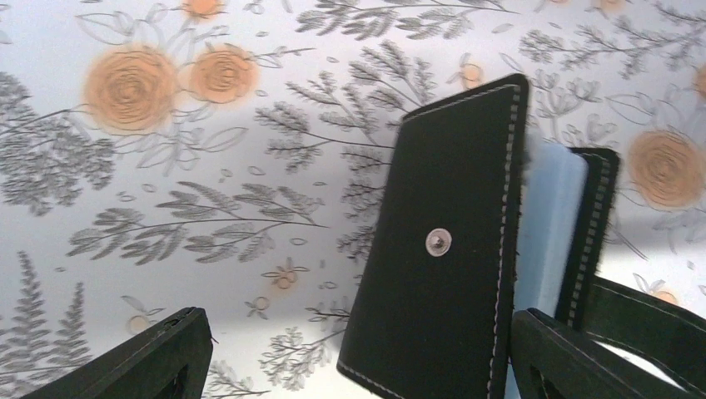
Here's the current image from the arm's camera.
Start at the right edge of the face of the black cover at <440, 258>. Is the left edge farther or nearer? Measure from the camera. farther
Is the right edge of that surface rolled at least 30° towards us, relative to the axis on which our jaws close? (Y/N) Y
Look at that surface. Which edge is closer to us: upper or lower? lower
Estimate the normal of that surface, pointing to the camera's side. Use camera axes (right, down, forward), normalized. (-0.75, -0.30, -0.59)
